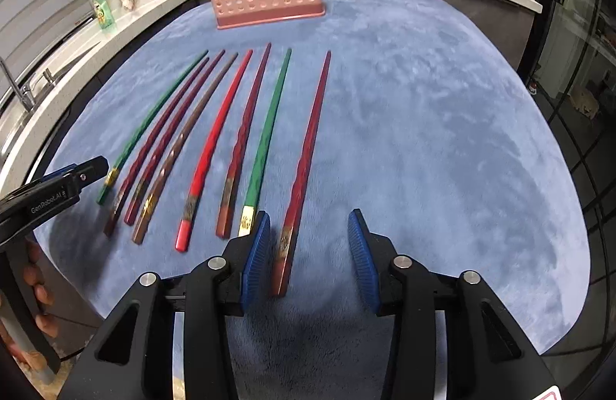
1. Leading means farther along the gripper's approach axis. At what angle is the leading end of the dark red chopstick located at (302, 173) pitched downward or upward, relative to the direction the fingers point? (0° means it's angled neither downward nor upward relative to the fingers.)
39 degrees up
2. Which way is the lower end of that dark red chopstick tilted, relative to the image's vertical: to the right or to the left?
left
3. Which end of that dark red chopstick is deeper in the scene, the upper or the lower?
upper
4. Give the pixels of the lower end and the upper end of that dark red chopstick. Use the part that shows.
(276, 296) and (329, 51)
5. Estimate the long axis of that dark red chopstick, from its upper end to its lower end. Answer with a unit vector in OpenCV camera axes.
[-0.17, 0.88, -0.44]
